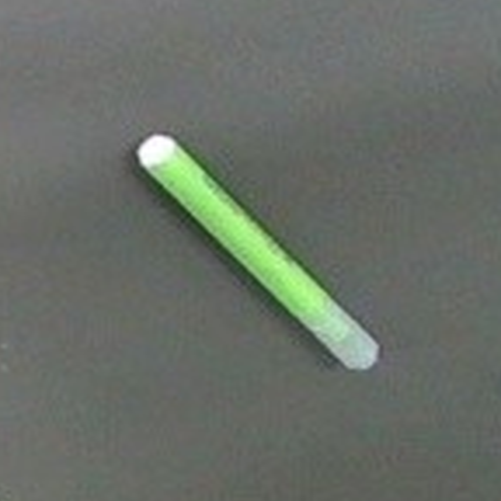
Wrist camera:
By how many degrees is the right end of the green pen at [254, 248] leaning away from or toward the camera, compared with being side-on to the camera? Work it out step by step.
Ends: right [373, 364]; left [144, 140]
Axis, left to right (right, down, forward): (0.60, 0.64, 0.48)
Result: Away by 29 degrees
